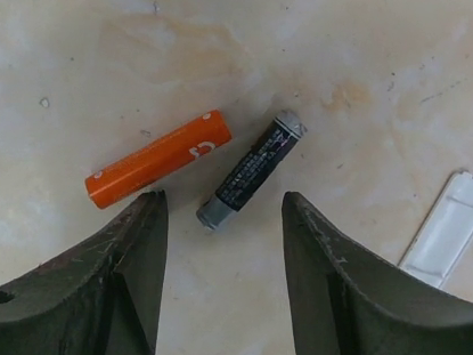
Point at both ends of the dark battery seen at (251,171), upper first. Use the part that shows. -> (298,117) and (205,225)
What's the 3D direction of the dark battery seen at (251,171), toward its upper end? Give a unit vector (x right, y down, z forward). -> (0.64, -0.74, -0.20)
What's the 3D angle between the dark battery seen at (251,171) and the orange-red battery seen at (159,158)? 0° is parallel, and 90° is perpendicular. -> 21°.
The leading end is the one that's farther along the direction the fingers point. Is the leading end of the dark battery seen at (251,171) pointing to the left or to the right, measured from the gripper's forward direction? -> Right.
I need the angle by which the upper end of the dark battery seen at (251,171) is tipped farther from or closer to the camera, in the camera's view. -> 10° closer.
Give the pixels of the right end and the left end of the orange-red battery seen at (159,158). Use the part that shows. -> (224,120) and (90,198)
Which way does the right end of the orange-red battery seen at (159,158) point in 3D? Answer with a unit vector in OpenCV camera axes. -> (0.87, -0.50, -0.04)
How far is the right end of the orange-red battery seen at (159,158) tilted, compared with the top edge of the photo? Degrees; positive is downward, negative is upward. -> -30
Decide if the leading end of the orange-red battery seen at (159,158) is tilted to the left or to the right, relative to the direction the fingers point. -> Right.
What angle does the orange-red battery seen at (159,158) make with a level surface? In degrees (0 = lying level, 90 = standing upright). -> 2°.
